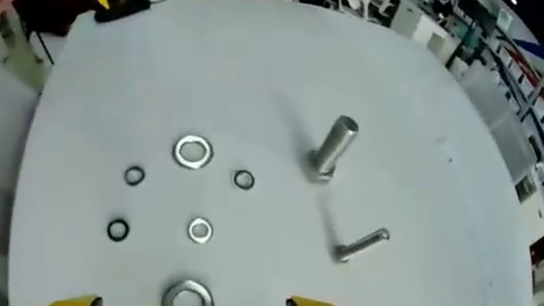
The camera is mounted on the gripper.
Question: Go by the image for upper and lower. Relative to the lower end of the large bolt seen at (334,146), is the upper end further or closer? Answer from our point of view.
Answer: Closer

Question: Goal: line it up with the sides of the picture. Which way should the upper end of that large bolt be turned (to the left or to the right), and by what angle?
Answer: Turn it 32 degrees to the left

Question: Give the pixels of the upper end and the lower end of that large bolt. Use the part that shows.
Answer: (351,117) and (316,173)

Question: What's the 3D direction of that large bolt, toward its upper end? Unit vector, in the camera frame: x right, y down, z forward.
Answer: (0.26, -0.63, -0.73)

